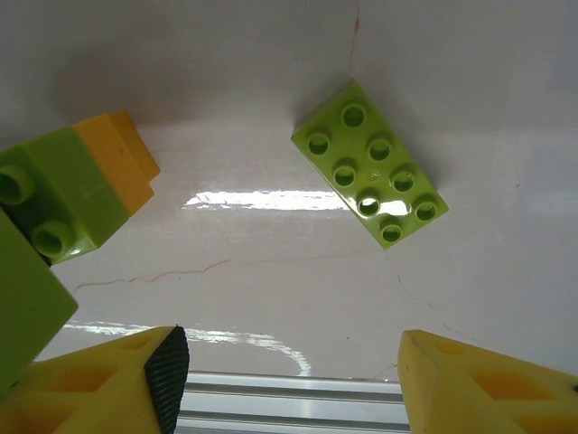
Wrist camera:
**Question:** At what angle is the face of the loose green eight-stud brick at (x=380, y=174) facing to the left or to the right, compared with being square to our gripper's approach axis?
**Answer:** left by 4°

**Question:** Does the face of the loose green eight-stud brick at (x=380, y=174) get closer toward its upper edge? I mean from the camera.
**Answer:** yep

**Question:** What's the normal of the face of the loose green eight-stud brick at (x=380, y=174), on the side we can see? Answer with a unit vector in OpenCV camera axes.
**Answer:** [-0.07, 0.41, -0.91]

